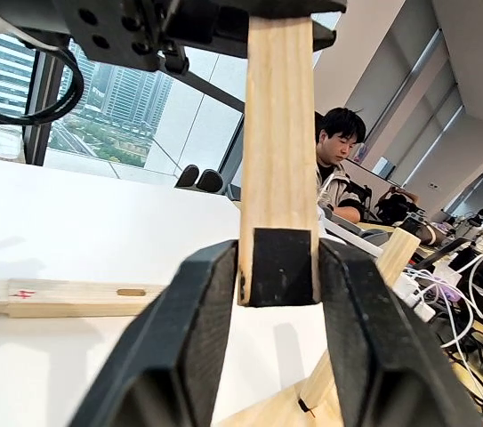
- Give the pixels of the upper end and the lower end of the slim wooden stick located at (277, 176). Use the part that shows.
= (283, 16) and (272, 305)
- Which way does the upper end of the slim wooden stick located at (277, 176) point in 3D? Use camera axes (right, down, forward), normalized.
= x=0.07, y=-0.94, z=0.34
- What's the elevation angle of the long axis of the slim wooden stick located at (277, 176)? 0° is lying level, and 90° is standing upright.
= 44 degrees
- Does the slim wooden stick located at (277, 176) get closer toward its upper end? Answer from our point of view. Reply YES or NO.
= NO
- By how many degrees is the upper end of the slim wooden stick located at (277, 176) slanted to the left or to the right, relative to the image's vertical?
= 2 degrees to the right
